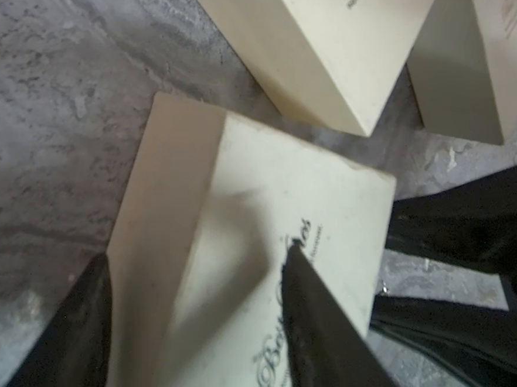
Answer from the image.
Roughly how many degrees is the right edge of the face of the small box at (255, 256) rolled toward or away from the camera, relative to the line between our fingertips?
Away from the camera by 34 degrees.
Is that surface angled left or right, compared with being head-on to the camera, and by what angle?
Right by 44 degrees.
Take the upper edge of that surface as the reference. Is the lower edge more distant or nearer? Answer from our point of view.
More distant.
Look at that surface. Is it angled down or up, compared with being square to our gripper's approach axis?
Up.
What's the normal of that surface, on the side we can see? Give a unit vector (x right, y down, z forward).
(0.67, 0.24, -0.71)
